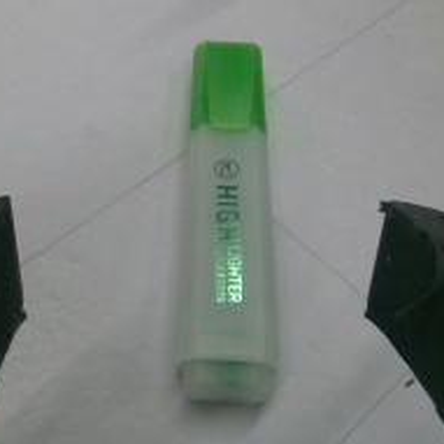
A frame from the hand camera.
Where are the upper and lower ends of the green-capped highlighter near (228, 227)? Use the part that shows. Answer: (231, 41) and (225, 401)
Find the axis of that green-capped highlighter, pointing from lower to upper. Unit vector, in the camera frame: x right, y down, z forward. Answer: (0.02, -0.84, 0.55)
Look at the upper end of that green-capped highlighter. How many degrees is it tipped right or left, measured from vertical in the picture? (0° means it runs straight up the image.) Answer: Right by 1°.
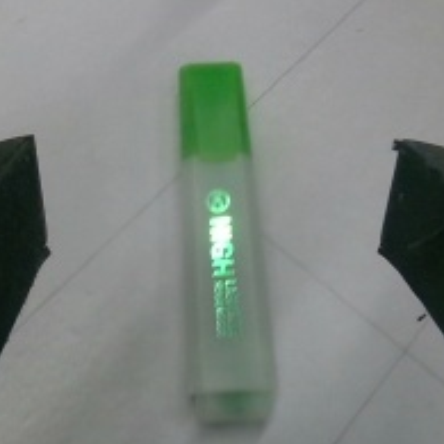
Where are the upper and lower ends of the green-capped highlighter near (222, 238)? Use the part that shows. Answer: (206, 63) and (238, 421)
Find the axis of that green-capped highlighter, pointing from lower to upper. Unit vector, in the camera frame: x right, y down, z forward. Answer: (-0.08, -0.93, 0.36)
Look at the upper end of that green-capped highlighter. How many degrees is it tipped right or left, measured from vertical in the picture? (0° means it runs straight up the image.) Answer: Left by 5°.
